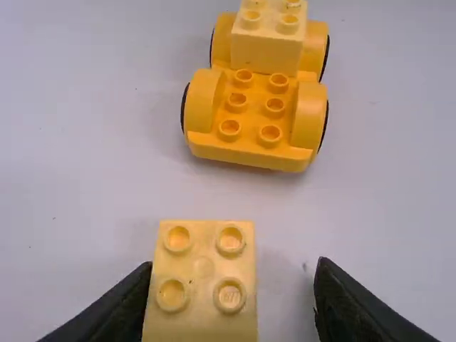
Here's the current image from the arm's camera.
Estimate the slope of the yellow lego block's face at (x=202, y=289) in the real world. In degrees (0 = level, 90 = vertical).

2 degrees.

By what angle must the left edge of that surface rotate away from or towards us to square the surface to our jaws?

Turn it away from us by 3 degrees.

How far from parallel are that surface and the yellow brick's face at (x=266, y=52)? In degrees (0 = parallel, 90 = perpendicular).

85 degrees.

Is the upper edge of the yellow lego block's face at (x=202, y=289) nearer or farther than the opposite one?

Farther.

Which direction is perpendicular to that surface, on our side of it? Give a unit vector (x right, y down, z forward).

x=0.03, y=-0.53, z=-0.85

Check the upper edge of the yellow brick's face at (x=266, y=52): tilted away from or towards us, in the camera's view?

Towards us.

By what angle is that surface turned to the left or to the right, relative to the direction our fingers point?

To the left by 12 degrees.

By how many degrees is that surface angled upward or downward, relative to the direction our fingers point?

Downward by 27 degrees.

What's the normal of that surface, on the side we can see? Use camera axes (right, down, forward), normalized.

x=-0.19, y=0.78, z=-0.60

